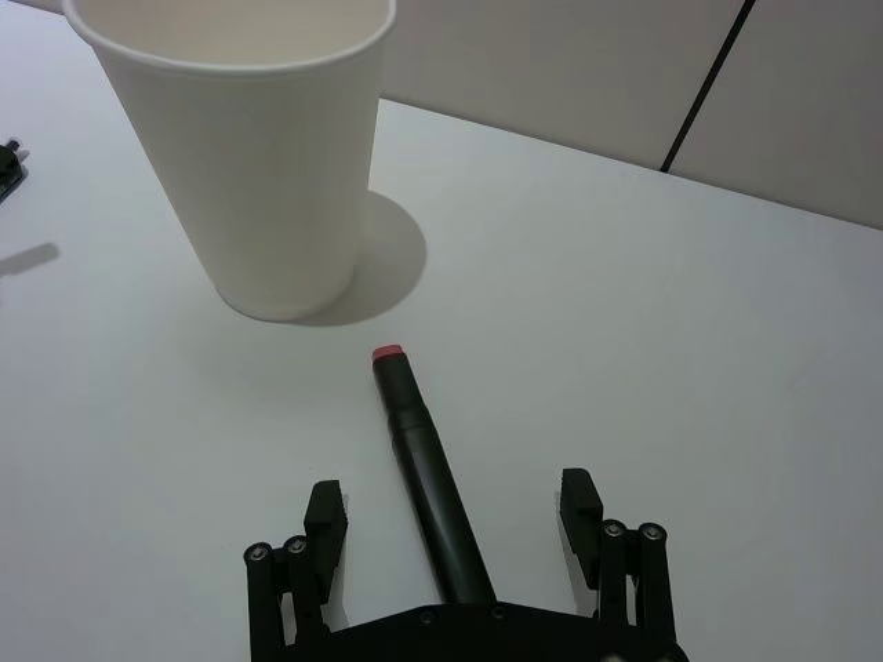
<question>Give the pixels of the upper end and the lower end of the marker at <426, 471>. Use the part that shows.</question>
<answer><384, 346> and <473, 610></answer>
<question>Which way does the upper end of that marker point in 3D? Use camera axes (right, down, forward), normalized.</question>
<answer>(-0.32, -0.77, 0.56)</answer>
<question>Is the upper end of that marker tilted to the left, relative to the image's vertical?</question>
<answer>yes</answer>
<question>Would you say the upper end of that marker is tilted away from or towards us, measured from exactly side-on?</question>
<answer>away</answer>
